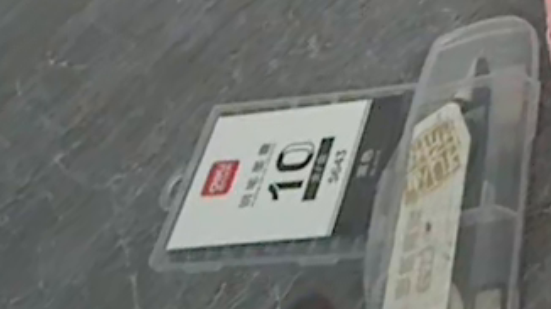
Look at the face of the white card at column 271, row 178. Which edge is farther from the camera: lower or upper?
The upper edge.
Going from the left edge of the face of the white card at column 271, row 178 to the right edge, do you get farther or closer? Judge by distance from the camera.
Closer.
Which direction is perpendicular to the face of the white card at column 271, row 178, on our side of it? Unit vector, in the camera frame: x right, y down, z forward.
x=-0.56, y=-0.48, z=-0.68
